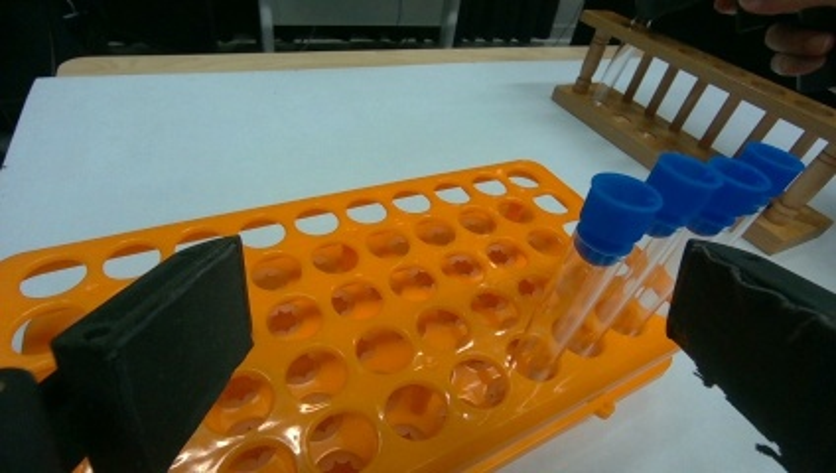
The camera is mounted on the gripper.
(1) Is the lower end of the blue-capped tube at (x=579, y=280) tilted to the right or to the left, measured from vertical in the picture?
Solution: To the left
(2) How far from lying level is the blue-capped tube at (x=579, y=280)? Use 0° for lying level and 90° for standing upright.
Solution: 85°
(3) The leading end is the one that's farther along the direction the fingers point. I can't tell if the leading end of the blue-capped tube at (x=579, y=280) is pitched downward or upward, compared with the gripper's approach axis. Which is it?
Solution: Downward
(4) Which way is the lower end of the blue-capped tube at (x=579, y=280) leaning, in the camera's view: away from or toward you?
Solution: Away from me
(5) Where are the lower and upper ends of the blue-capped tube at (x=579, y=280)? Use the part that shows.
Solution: (x=522, y=374) and (x=638, y=180)
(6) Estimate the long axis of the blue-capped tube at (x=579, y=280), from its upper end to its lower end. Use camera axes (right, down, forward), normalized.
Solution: x=-0.09, y=0.68, z=0.72
